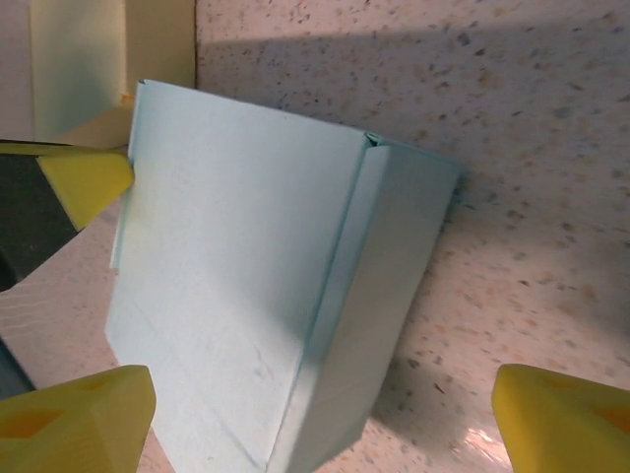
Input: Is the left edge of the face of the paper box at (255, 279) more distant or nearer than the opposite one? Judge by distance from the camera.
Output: More distant
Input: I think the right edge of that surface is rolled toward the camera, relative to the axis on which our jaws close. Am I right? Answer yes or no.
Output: Yes
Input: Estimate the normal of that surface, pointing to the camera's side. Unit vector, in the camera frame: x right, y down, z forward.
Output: [-0.68, -0.03, -0.73]
